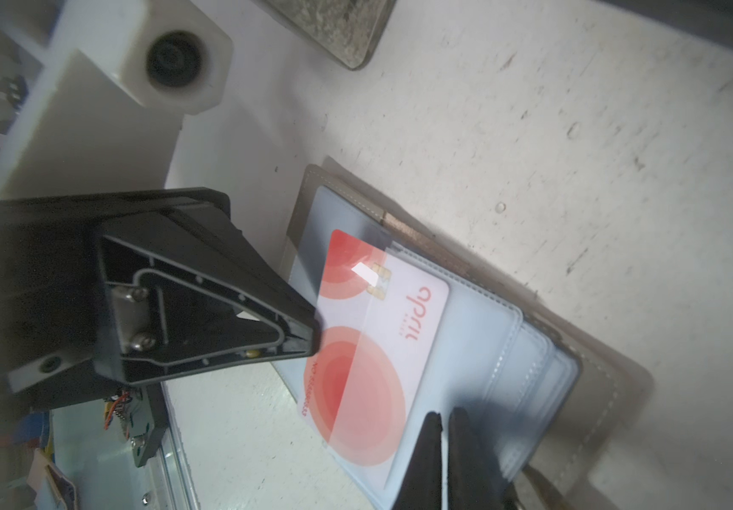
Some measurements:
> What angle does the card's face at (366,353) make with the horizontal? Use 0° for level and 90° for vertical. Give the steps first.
Normal (right, down, forward): (-0.67, -0.01, -0.74)
Up: (-0.71, -0.06, -0.70)
Result: 4°
